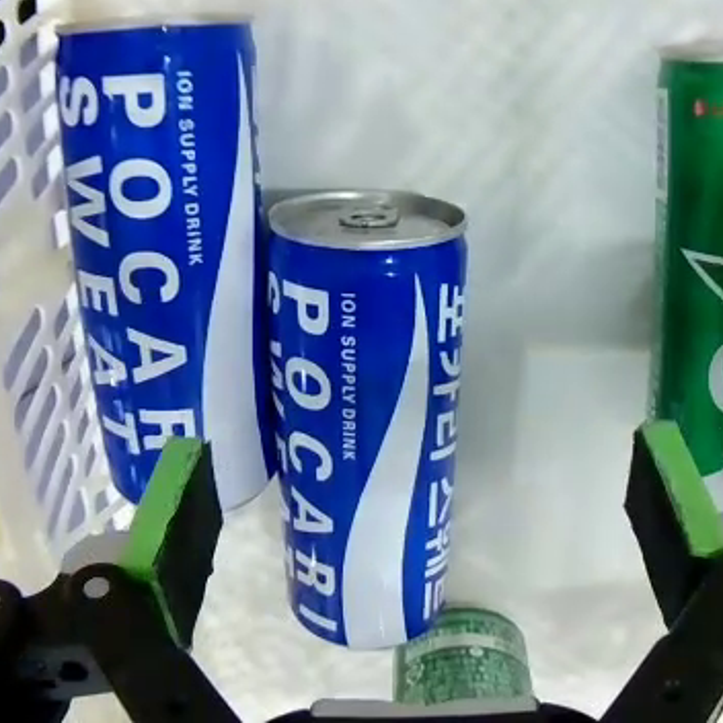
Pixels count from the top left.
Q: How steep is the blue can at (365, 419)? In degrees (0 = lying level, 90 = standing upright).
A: 0°.
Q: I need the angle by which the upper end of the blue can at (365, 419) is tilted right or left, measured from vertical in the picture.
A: 0°.
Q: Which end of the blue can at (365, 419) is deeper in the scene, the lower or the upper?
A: Lower.
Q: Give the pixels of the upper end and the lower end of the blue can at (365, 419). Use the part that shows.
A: (365, 191) and (368, 648)
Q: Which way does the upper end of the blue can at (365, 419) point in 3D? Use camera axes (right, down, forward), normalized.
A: [0.00, -0.90, -0.44]
